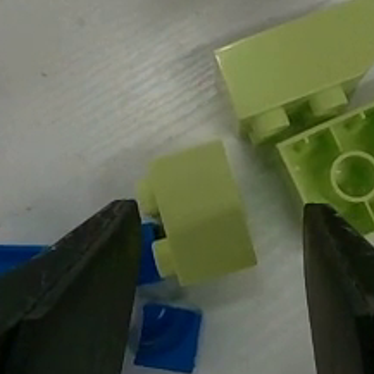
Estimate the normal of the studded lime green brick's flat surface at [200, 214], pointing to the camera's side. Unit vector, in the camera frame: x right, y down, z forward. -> (-0.12, -0.08, -0.99)
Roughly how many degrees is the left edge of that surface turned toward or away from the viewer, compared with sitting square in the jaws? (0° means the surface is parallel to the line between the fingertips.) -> 1 degree away
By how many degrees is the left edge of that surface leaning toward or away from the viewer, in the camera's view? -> 6 degrees away
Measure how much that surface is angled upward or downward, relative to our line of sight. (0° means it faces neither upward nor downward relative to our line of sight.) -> 2 degrees up
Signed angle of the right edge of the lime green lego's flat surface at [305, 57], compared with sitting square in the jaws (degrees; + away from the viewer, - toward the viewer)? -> 2
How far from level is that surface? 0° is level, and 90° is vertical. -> 0 degrees
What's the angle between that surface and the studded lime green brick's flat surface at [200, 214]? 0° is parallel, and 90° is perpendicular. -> 3 degrees
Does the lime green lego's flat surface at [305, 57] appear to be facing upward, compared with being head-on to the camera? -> Yes
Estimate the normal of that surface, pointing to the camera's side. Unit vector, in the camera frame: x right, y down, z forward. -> (-0.07, -0.09, -0.99)
